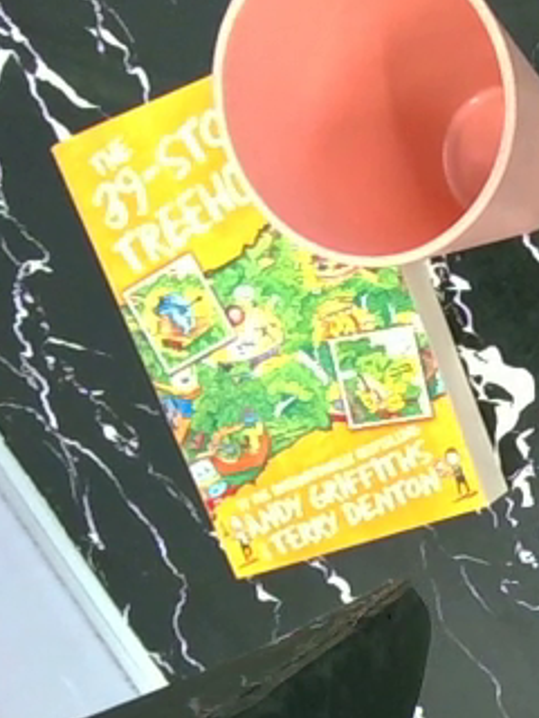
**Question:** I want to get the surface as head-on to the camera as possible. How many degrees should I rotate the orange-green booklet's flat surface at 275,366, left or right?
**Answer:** Turn it 33 deg right.

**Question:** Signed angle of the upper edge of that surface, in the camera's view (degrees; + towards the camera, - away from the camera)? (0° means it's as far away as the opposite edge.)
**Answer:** 8

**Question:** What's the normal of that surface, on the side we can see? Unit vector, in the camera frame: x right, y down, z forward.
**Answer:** [-0.55, 0.12, -0.83]

